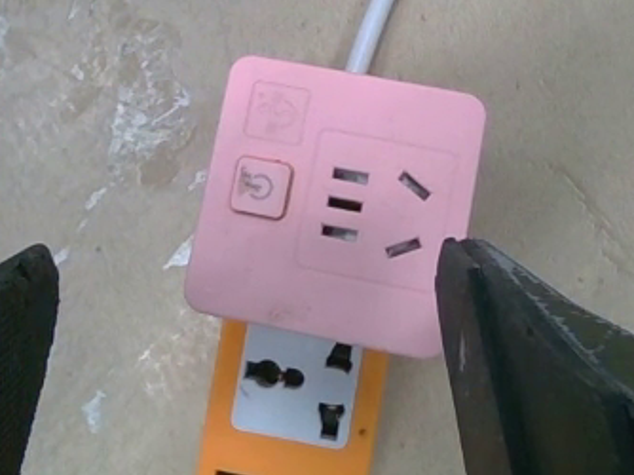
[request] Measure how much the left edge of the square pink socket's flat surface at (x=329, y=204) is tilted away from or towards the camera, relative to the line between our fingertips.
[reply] Away by 4°
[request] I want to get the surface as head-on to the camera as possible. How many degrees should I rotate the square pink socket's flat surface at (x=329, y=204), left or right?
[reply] Turn it right by 1°
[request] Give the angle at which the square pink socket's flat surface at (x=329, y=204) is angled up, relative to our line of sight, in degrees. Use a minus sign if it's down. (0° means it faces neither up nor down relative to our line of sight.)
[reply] 2
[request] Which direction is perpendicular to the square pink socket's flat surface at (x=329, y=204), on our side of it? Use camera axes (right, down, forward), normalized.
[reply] (-0.04, 0.01, -1.00)
